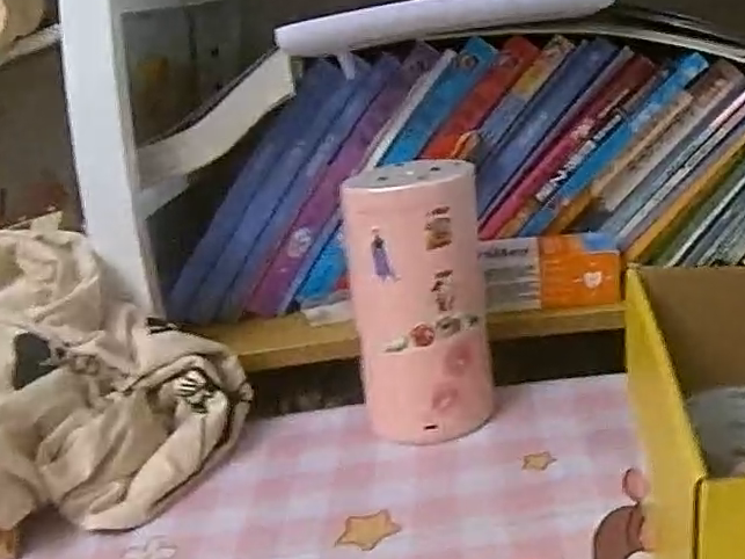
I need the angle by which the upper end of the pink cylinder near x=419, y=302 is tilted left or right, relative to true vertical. 0 degrees
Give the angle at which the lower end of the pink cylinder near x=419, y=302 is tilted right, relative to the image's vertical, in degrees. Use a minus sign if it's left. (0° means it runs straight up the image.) 6
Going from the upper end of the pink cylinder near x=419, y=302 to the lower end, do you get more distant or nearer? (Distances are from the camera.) more distant
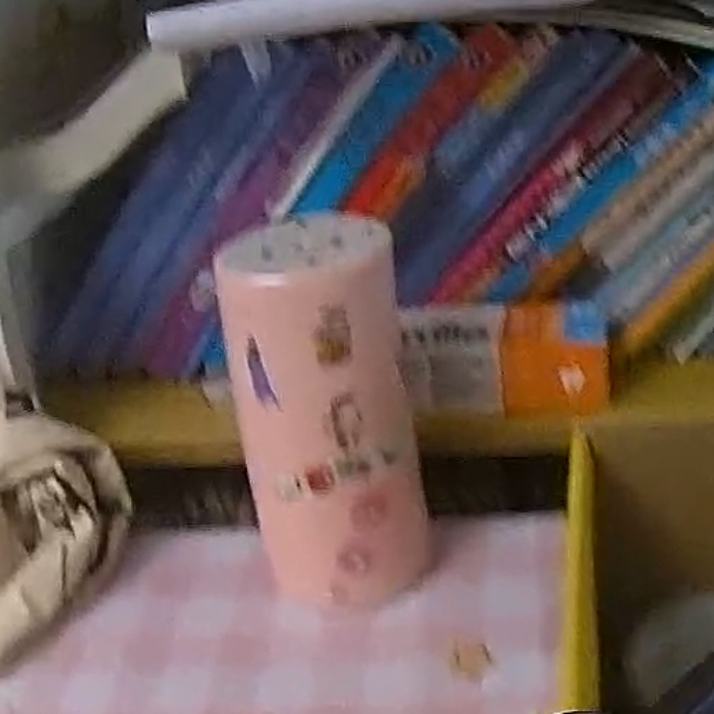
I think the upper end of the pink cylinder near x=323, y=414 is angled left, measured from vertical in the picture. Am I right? yep
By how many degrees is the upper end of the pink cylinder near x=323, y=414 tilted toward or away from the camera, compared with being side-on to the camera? 26 degrees toward
